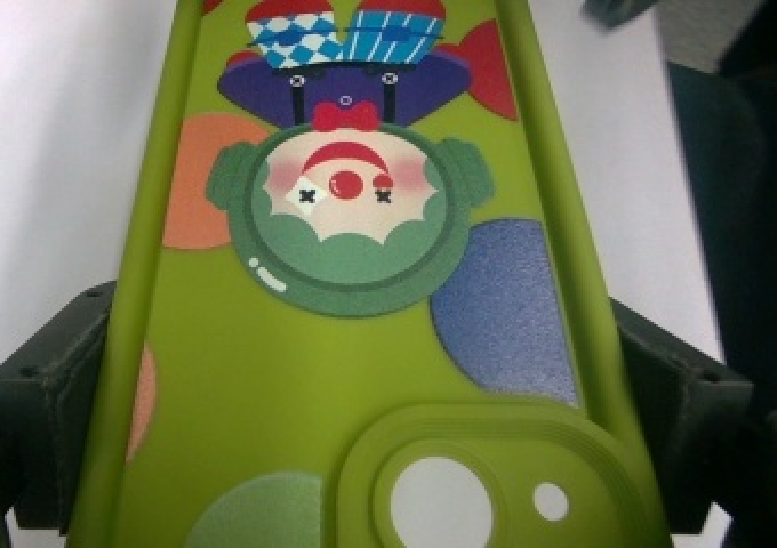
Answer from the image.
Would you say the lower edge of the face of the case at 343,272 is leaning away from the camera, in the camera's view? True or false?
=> false
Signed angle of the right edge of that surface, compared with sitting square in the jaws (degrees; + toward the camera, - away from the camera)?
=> 4
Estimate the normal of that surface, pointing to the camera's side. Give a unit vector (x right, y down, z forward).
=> x=0.11, y=-0.39, z=-0.92
